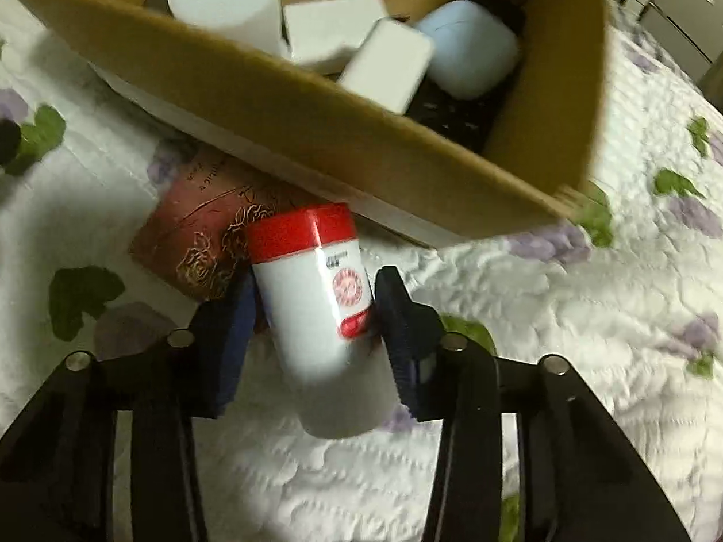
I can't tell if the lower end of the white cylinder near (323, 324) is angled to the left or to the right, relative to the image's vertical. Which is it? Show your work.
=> Ends: lower (348, 436); upper (298, 209)
Result: Right
